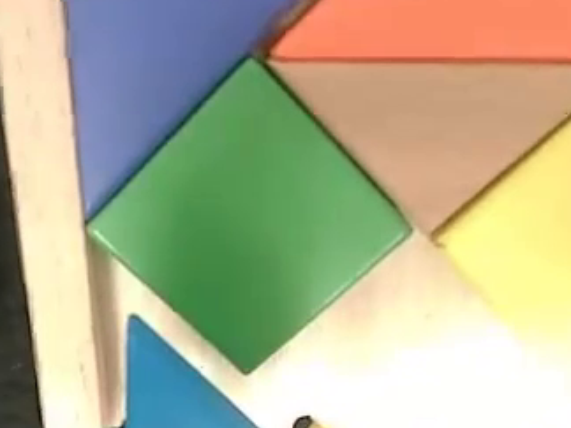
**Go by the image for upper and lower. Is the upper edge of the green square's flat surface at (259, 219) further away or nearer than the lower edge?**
Nearer

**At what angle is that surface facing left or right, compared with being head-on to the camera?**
4° right

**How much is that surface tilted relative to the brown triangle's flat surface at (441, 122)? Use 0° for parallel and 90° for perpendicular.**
4°

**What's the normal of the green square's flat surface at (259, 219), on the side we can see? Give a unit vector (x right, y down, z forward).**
(0.10, 0.28, -0.95)

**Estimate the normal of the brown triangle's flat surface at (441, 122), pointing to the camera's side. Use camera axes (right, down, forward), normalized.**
(0.09, 0.34, -0.93)

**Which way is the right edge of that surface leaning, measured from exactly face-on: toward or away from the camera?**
Away from the camera

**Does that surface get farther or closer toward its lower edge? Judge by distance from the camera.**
Farther

